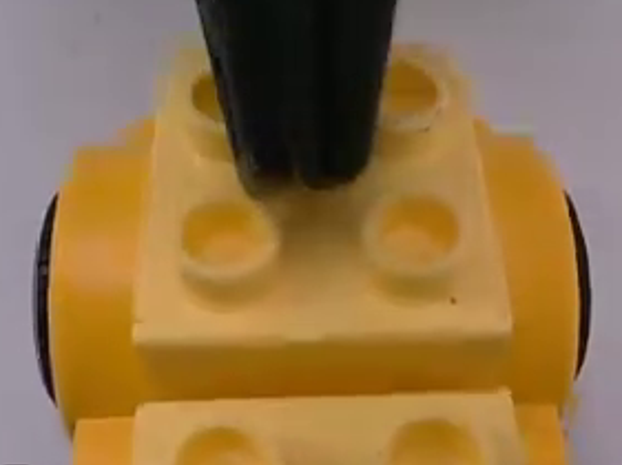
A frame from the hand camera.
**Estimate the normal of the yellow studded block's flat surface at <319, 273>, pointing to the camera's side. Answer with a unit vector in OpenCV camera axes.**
[0.07, -0.37, -0.93]

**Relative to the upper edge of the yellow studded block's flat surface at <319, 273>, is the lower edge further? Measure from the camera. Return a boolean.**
false

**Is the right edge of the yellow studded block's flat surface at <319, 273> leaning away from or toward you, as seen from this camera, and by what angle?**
5 degrees away

